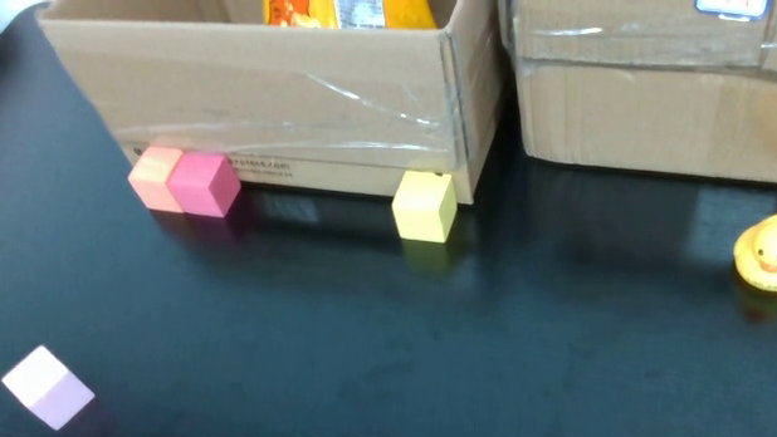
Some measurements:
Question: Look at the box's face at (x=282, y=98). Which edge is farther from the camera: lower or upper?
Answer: Lower.

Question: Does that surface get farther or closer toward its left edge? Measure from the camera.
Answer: Farther.

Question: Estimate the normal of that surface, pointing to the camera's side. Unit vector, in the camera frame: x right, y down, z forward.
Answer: [-0.22, 0.78, -0.59]

